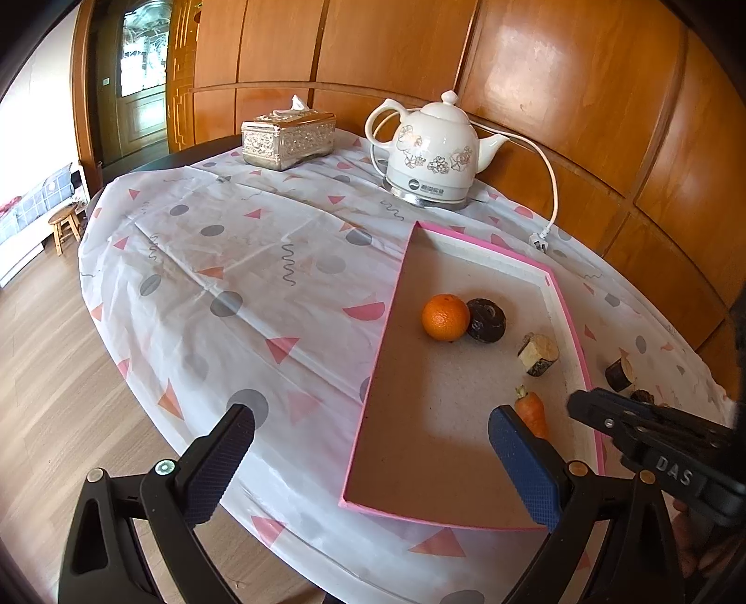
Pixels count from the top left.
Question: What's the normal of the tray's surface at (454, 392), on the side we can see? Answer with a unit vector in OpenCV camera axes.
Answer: x=0.17, y=-0.70, z=-0.69

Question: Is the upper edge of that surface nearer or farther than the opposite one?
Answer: farther

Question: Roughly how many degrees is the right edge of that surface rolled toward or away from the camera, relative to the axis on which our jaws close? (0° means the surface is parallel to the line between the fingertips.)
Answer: 9° away

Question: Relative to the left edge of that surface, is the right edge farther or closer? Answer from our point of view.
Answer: farther

